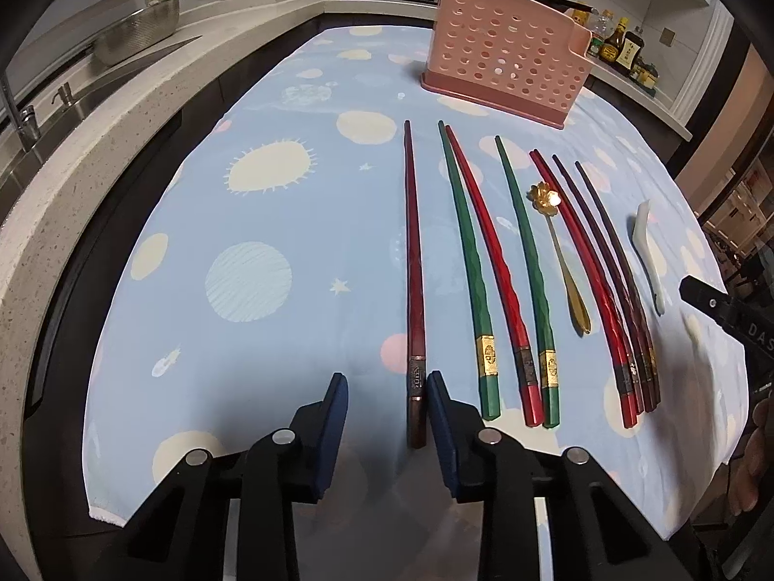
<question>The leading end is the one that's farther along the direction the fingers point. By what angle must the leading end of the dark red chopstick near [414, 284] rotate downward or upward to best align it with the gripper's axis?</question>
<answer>turn it downward by 48 degrees</answer>
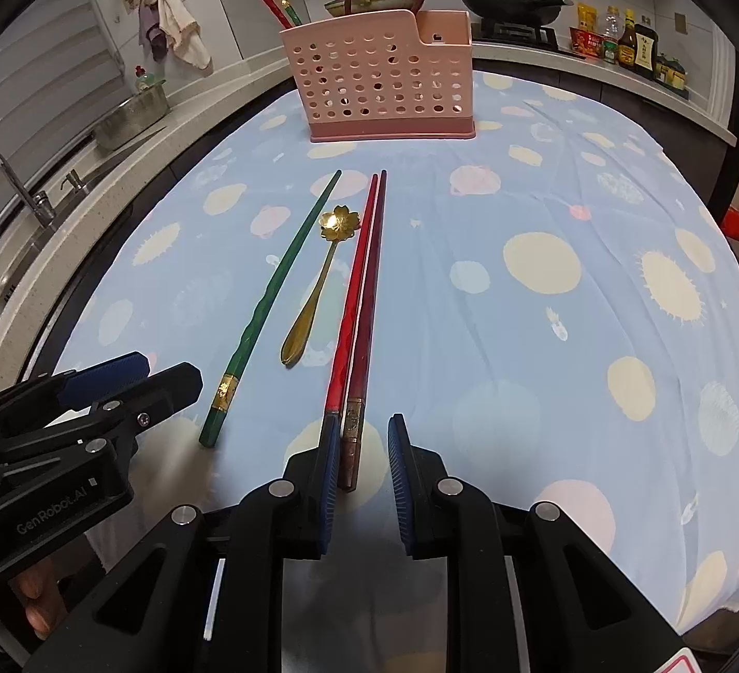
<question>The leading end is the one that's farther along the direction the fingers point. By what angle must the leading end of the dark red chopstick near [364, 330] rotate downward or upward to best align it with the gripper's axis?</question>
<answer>turn it downward by 45 degrees</answer>
